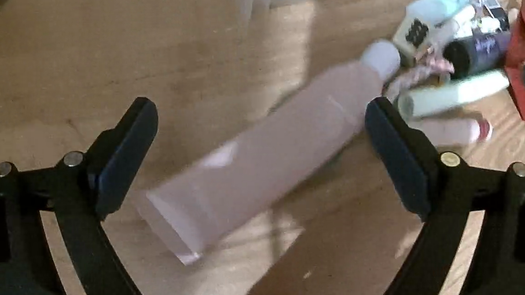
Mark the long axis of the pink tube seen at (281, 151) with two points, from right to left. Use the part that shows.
(394, 44) and (155, 237)

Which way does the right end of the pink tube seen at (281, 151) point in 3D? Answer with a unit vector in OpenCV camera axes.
x=0.74, y=-0.58, z=0.33

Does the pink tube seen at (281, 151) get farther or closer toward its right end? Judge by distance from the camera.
farther

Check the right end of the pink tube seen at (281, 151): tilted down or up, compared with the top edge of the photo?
up

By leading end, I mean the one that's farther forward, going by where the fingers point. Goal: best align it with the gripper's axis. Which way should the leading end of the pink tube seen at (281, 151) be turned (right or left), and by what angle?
turn it 50° left

